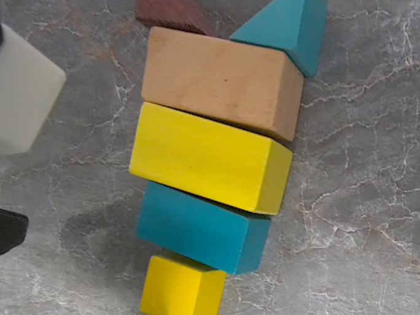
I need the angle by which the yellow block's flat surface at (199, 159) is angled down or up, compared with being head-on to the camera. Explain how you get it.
Normal (right, down, forward): (-0.46, -0.15, -0.87)
Result: 9° up
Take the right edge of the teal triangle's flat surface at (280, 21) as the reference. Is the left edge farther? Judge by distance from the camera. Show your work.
Normal (right, down, forward): (-0.46, -0.13, -0.88)
Result: yes
